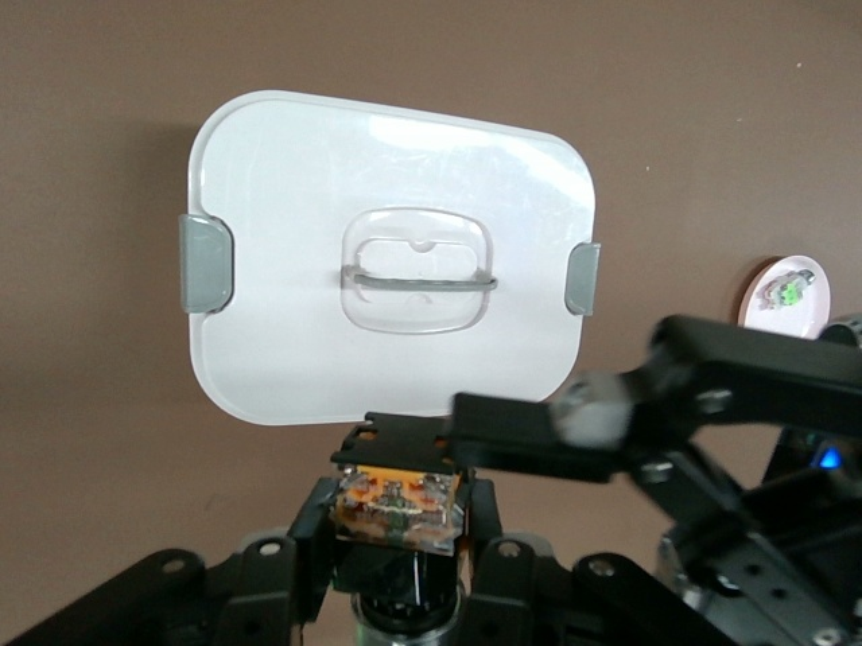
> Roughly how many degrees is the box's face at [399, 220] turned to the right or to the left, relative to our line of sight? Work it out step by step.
Normal (right, down, forward): [0.36, 0.18, -0.92]
Result: Right by 18 degrees
